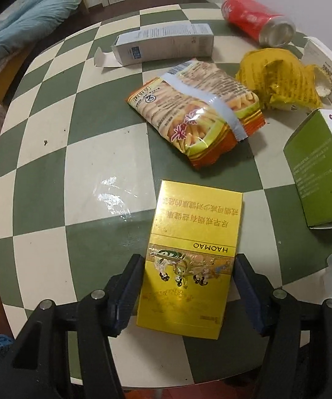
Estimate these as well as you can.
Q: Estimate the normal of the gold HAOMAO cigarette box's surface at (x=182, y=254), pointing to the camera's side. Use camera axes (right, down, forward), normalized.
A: [-0.13, -0.26, -0.96]
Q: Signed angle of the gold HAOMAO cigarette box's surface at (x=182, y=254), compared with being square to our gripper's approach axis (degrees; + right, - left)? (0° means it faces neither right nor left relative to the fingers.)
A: -2
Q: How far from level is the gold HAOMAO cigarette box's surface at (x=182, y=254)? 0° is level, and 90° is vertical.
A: 5°.
